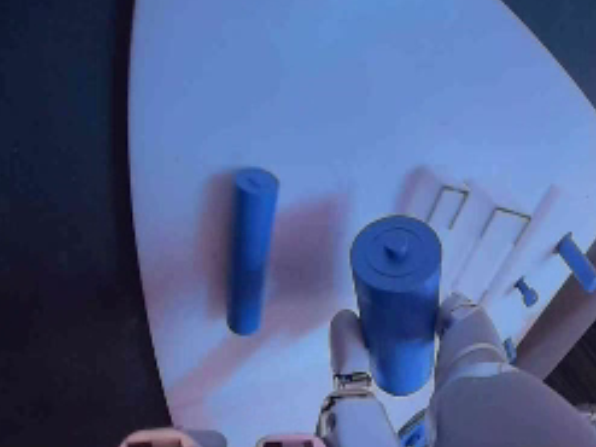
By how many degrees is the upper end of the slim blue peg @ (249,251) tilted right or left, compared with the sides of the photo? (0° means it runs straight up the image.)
Right by 5 degrees

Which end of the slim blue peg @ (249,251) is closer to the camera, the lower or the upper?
The upper end

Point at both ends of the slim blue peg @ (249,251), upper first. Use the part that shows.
(259,167) and (244,334)

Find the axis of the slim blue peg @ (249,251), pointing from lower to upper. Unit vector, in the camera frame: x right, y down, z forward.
[0.19, -0.83, -0.52]

